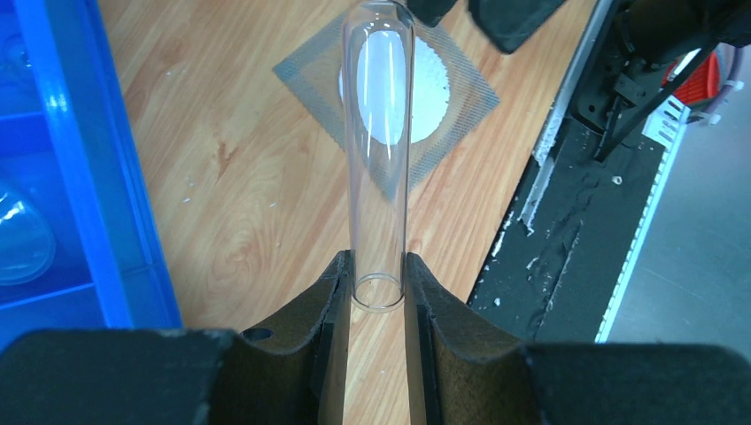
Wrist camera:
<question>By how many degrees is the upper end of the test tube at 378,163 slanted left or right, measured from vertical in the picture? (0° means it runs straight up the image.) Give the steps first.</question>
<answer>Ends: upper 375,0; lower 380,312
Result: 1 degree left.</answer>
